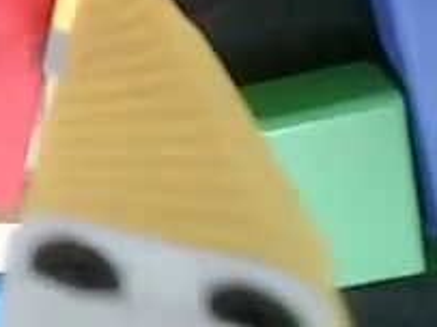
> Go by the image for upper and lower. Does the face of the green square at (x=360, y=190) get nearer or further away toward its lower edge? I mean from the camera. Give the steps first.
Normal (right, down, forward): [0.28, 0.65, -0.70]
Result: Further away
